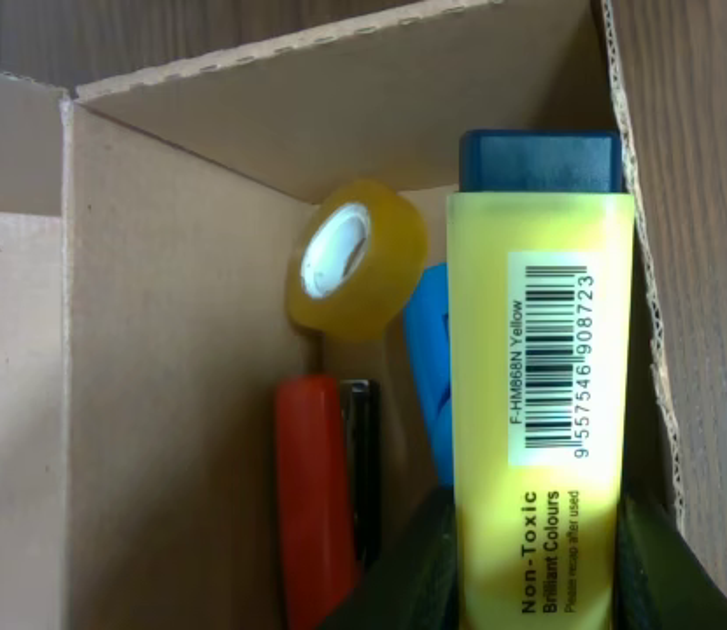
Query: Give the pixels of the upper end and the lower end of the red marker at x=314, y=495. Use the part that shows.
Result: x=305, y=376 and x=325, y=626
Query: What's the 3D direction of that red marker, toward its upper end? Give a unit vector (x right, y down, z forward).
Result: (-0.07, -1.00, 0.06)
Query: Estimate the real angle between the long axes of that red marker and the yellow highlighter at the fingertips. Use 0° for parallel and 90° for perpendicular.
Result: 11 degrees
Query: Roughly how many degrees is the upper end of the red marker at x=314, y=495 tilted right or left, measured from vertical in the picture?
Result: 5 degrees left
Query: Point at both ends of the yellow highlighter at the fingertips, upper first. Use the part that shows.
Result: x=536, y=131 and x=547, y=629
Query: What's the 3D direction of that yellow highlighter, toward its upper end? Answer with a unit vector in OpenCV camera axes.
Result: (-0.06, -0.99, -0.13)
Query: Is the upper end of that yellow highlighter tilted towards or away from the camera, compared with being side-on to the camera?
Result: towards
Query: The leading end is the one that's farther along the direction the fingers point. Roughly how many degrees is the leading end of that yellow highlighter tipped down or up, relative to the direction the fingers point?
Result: 72 degrees up
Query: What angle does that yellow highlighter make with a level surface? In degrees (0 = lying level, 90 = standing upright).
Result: 13 degrees
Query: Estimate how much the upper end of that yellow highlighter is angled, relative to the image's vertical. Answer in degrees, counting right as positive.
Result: -1
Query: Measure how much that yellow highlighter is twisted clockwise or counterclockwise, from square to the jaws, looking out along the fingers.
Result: 2 degrees counterclockwise
